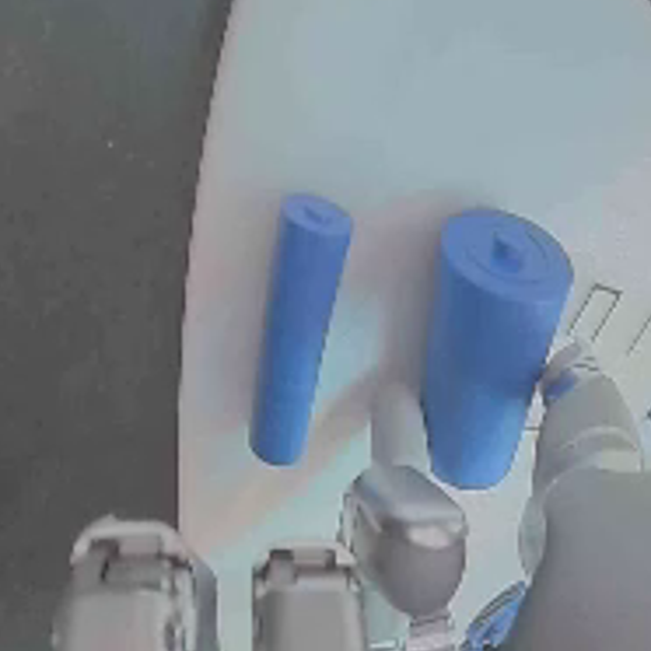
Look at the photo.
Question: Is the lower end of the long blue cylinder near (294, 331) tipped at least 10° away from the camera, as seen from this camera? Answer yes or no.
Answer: yes

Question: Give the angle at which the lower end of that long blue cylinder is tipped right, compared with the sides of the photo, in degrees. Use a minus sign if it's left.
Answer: -10

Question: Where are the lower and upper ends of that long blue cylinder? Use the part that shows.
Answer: (275, 464) and (320, 198)

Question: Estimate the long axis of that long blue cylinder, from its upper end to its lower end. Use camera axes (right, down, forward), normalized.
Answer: (-0.21, 0.85, 0.49)

